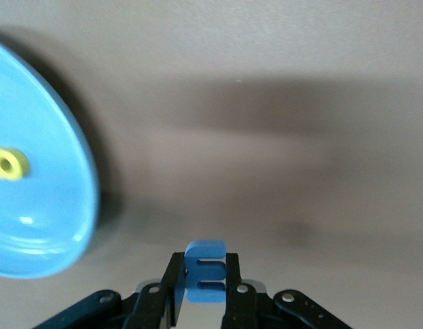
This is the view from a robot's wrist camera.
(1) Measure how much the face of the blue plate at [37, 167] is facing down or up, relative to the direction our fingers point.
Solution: Down by 16 degrees.
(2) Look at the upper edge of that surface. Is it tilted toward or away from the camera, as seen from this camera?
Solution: Toward the camera.
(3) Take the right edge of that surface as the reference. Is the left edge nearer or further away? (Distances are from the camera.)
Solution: Further away.
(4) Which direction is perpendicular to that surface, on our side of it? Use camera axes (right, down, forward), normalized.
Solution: x=-0.23, y=0.34, z=-0.91
